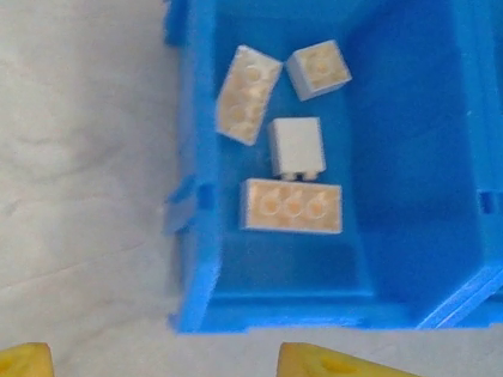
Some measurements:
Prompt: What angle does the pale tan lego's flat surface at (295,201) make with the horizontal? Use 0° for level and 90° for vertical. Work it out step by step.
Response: Normal (right, down, forward): x=0.27, y=-0.14, z=-0.95
Up: x=0.31, y=-0.17, z=-0.93
Result: 3°

